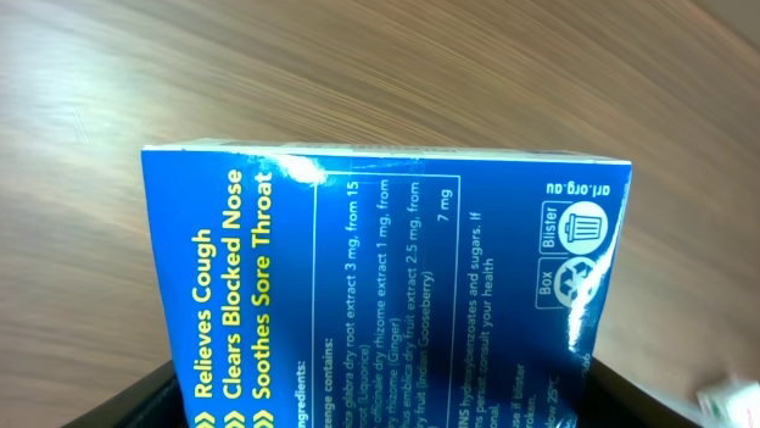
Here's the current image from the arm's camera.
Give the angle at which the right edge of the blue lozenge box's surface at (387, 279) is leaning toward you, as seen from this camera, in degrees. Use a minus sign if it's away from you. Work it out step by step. Normal (right, down, forward): [0.03, 0.13, -0.99]
Result: -3
